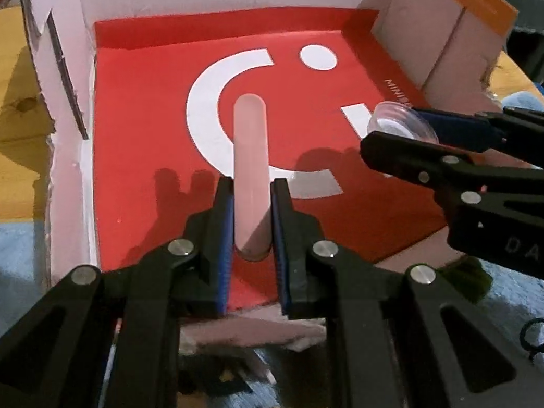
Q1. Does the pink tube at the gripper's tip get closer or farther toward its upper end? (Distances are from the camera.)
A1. farther

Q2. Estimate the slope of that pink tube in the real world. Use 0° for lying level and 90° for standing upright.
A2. 15 degrees

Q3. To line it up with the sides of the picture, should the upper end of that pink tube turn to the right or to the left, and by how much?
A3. turn it to the right by 1 degree

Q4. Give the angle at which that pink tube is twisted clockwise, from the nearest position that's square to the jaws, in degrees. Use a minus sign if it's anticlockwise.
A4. -2

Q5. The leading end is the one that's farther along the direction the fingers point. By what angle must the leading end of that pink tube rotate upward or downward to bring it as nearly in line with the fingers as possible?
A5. turn it downward by 48 degrees

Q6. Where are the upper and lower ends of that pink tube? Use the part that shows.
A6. [250, 93] and [253, 262]

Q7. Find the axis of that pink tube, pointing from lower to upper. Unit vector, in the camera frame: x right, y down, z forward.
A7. (-0.04, -0.99, 0.16)

